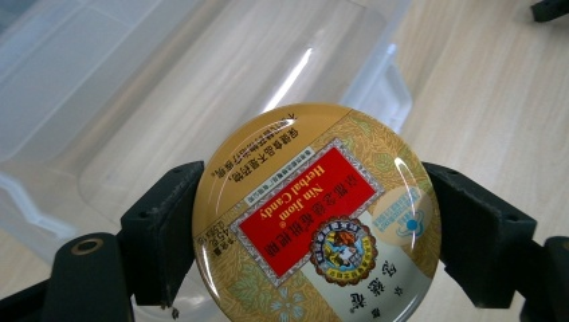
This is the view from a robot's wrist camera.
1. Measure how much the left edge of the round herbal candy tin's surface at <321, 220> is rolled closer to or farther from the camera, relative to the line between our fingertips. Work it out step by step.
Normal (right, down, forward): x=0.00, y=-0.20, z=-0.98
Line between the fingertips: x=1.00, y=0.00, z=0.00
Result: 0°
